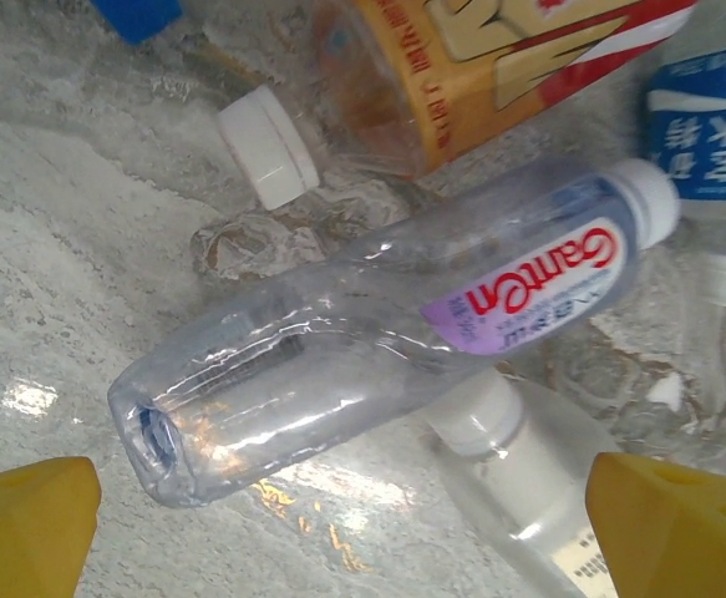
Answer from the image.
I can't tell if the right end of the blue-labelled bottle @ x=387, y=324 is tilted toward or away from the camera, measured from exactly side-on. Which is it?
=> Away from the camera.
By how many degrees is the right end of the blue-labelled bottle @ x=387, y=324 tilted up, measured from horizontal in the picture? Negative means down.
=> 27
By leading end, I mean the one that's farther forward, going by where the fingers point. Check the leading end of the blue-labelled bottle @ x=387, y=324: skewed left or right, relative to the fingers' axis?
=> Right.
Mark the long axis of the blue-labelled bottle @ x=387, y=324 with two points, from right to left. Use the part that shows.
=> x=670, y=181 and x=128, y=455
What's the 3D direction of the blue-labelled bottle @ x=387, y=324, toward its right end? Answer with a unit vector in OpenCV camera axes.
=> [0.89, -0.45, 0.11]
